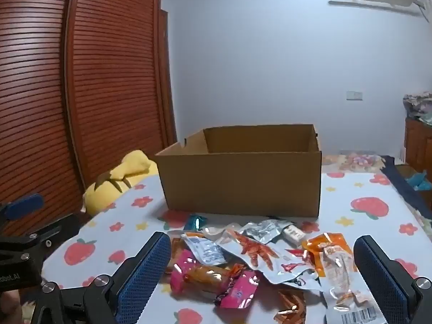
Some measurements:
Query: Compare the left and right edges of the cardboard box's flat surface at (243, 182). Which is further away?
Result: The left edge
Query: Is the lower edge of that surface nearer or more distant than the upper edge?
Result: More distant
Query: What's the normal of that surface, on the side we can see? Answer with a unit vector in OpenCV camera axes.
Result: [-0.35, 0.40, -0.85]
